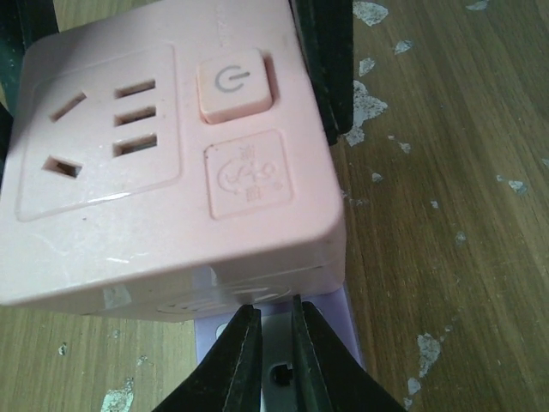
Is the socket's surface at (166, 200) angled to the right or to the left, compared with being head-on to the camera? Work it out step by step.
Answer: Normal (right, down, forward): [-0.19, -0.35, -0.92]
Result: Left.
